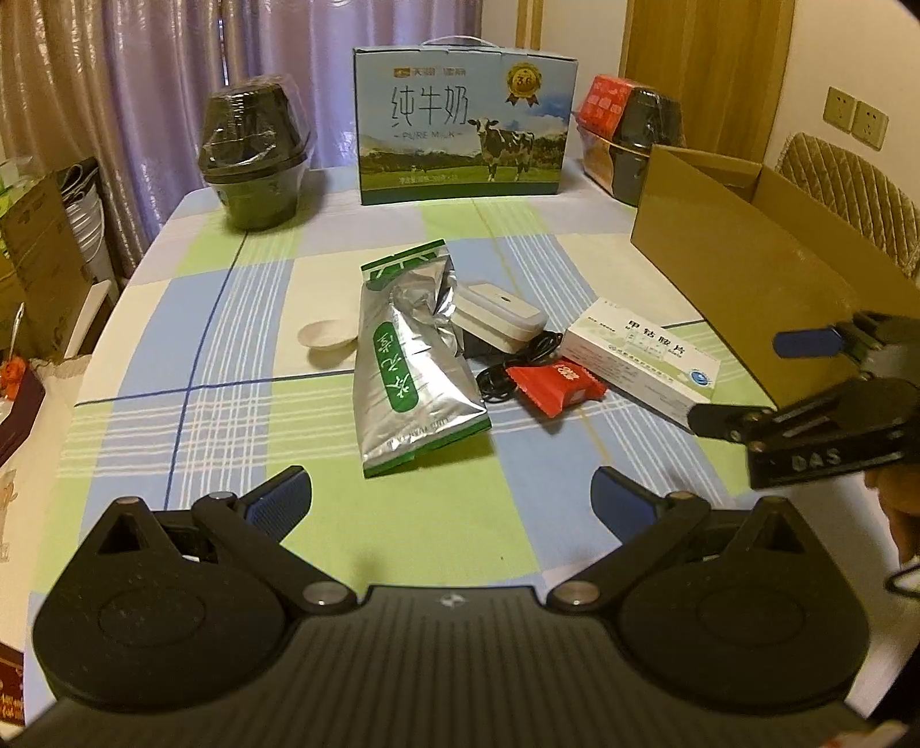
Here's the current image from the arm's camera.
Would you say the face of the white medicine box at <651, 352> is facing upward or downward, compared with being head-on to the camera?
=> Up.
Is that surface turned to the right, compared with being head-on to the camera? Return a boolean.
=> True
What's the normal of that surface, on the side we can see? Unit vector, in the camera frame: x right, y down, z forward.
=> (0.11, -0.72, -0.68)
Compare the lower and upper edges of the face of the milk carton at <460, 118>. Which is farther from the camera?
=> Lower.
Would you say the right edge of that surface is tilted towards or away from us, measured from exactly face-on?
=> Away.
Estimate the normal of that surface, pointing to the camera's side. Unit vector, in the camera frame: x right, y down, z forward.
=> (0.25, 0.71, -0.66)
